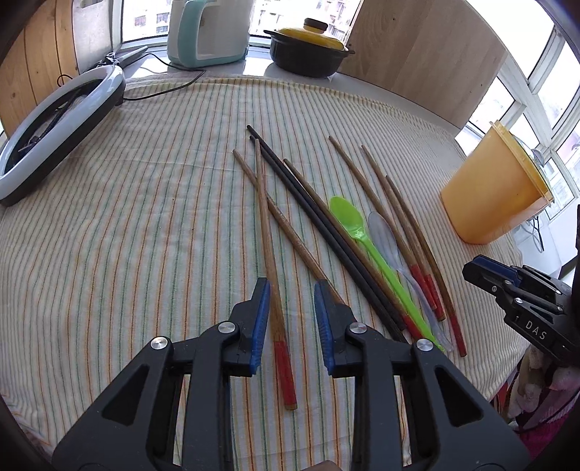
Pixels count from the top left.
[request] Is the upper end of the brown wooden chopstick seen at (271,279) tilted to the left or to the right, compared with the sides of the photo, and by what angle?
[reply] 7° left
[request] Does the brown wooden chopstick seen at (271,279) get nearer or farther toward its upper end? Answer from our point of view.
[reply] farther
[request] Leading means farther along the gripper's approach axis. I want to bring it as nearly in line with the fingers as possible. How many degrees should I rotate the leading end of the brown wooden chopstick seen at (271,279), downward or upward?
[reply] turn it 47° down
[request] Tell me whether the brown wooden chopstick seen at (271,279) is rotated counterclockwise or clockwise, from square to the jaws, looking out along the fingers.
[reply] CCW
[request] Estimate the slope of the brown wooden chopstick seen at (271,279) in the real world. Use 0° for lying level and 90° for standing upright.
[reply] 1°
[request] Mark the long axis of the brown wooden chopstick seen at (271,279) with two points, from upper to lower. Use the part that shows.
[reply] (258,145) and (291,409)
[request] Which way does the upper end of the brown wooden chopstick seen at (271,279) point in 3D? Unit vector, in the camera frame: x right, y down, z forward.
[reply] (-0.15, -0.89, 0.44)
